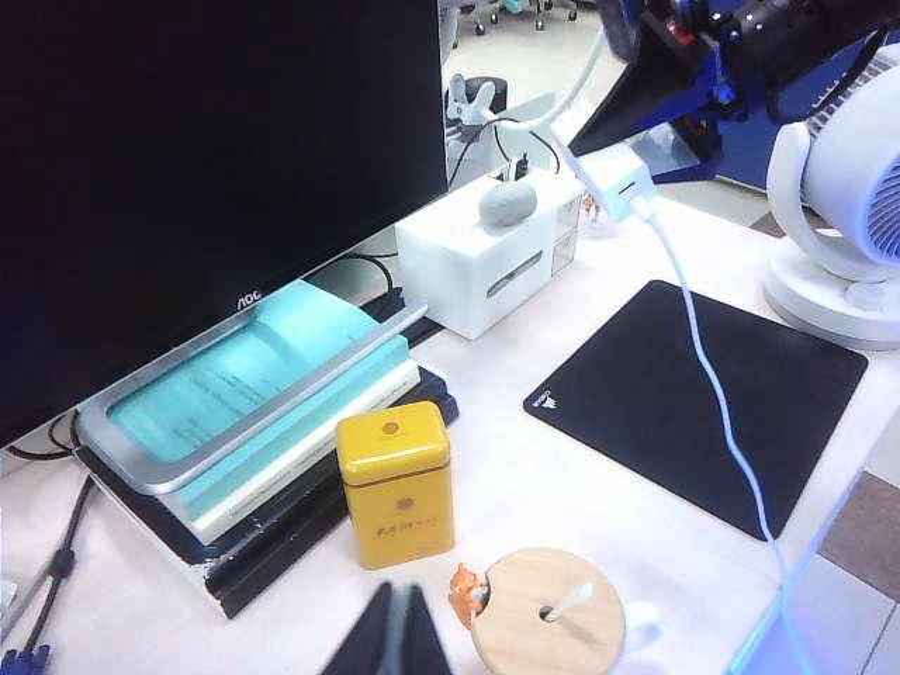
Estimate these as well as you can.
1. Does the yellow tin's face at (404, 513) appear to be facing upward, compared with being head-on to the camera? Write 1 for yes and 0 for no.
0
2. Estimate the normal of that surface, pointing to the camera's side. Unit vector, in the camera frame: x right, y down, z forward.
(0.23, 0.61, -0.76)
